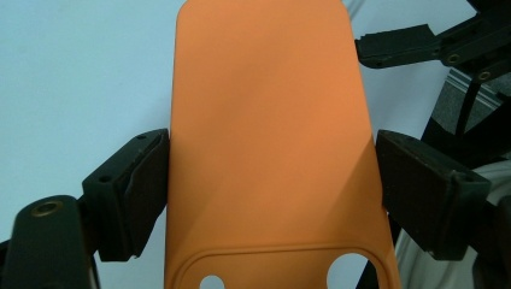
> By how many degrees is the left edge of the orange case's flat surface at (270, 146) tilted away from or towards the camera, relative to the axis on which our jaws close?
0 degrees.
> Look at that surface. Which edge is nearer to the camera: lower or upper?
Lower.
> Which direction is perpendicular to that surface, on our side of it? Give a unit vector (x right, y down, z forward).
x=0.00, y=-0.24, z=-0.97
